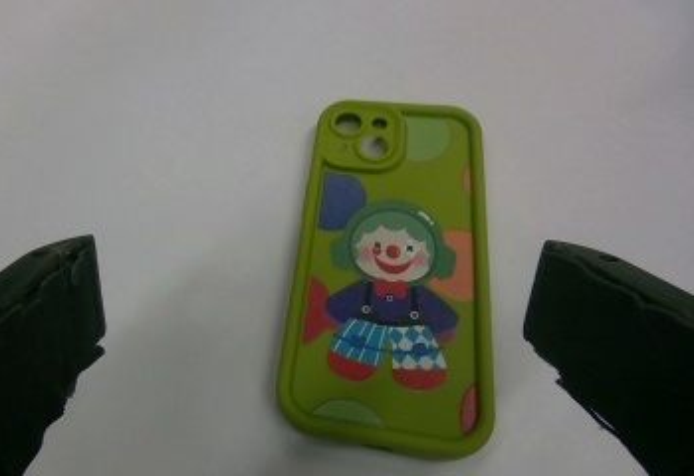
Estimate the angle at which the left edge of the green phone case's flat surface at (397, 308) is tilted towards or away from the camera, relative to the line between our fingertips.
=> Away by 6°
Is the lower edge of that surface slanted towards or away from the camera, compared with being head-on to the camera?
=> Towards
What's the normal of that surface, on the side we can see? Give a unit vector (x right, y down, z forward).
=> [0.04, -0.44, -0.90]
